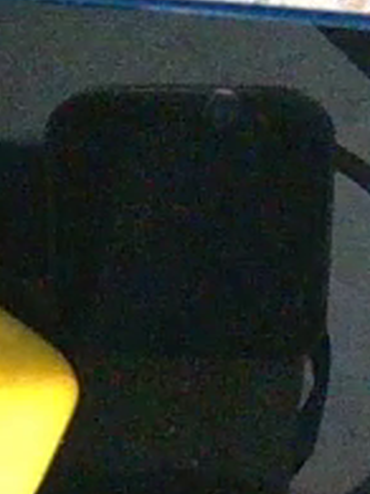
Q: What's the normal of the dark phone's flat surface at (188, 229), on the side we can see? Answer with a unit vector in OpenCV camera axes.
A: x=0.06, y=-0.01, z=-1.00
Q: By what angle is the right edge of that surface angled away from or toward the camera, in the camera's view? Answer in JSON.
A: {"direction": "away", "degrees": 3}
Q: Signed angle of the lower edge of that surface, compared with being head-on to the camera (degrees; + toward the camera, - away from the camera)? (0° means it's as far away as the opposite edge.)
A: 2
